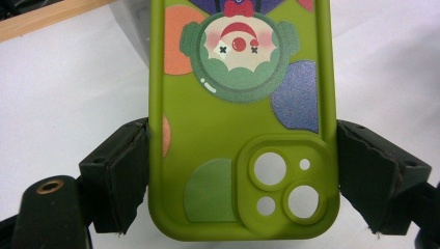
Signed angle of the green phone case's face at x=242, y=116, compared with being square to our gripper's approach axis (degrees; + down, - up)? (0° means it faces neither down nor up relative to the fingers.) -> -23
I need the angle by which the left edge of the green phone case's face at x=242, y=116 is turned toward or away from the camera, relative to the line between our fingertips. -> 0°.
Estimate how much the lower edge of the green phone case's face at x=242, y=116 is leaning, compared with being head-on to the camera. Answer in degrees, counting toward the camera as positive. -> 7
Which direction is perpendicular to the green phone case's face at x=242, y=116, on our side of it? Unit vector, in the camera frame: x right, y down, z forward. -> x=-0.01, y=-0.09, z=-1.00
